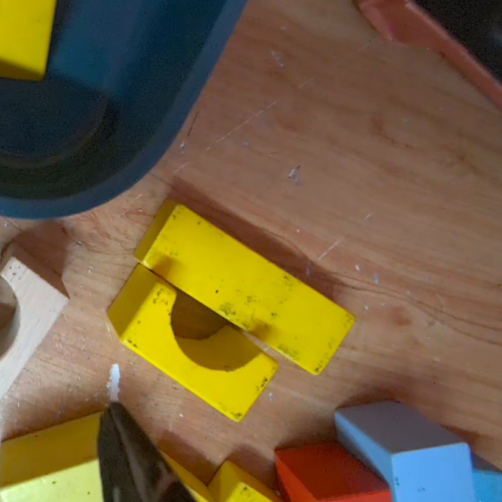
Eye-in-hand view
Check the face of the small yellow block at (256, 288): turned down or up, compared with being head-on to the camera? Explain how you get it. Normal (right, down, forward): [0.47, 0.18, -0.86]
Result: Down
